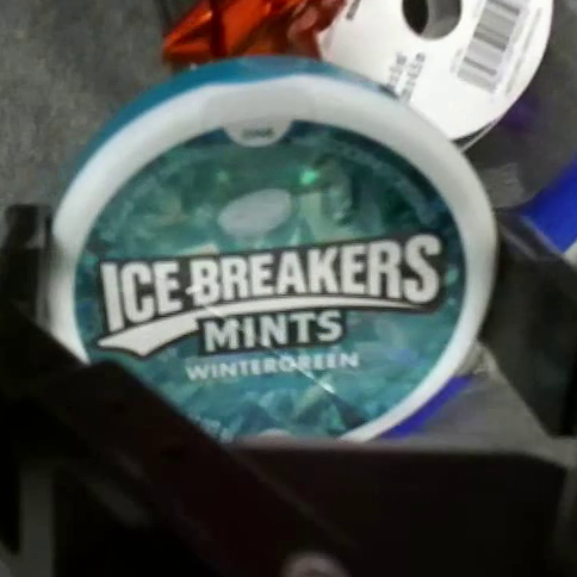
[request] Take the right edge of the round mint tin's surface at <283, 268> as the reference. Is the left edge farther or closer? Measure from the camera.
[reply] closer
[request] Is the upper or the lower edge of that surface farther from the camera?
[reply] lower
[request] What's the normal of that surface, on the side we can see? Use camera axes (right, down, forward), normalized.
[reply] [0.18, 0.42, -0.89]
